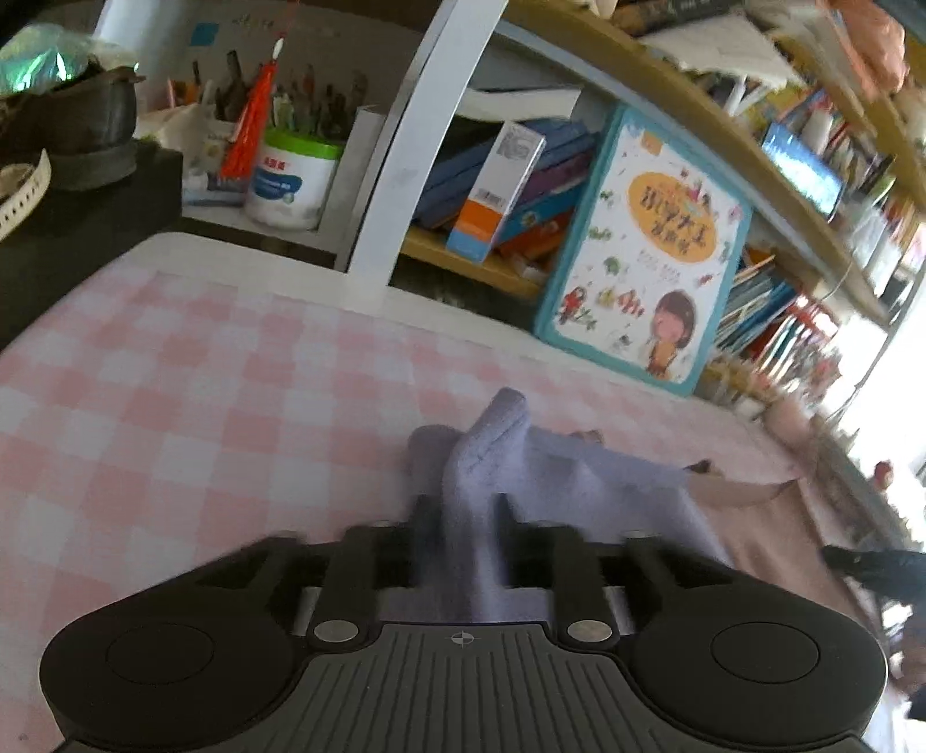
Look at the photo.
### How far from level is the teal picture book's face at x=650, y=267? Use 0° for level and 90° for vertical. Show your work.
Normal (right, down, forward): x=0.24, y=0.27, z=-0.93
Up: x=0.39, y=-0.80, z=-0.47
Result: 72°

